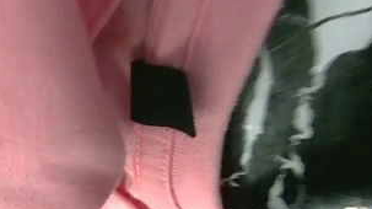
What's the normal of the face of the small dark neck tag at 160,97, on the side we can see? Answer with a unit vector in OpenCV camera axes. [-0.21, 0.54, -0.82]
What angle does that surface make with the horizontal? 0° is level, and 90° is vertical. 15 degrees
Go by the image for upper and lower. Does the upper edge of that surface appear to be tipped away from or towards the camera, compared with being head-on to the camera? Towards
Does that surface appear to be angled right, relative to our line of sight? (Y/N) N
